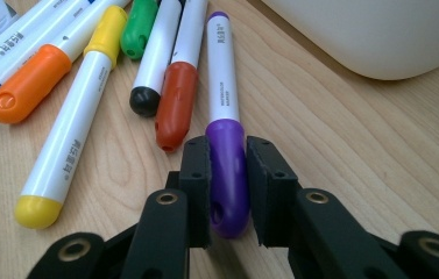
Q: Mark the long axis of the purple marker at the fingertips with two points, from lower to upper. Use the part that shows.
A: (232, 237) and (217, 12)
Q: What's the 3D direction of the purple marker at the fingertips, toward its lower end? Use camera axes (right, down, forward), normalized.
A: x=0.04, y=0.86, z=-0.51
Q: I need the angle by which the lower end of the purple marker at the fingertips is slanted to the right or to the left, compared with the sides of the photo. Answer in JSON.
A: {"direction": "right", "degrees": 4}
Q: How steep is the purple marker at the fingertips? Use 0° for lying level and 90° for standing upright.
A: 2°
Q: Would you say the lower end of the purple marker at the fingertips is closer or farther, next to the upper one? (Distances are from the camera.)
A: closer
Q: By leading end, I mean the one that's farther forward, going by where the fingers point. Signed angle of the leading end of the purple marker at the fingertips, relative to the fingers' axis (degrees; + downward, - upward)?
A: -42
